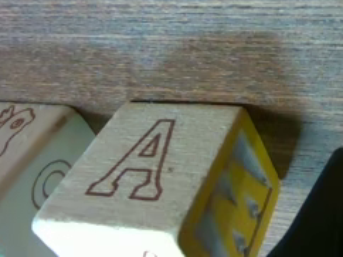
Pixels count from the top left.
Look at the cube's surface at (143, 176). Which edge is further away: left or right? Left.
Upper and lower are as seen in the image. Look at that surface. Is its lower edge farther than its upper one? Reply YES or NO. NO
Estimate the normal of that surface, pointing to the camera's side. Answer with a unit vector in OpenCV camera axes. x=-0.39, y=-0.65, z=-0.65
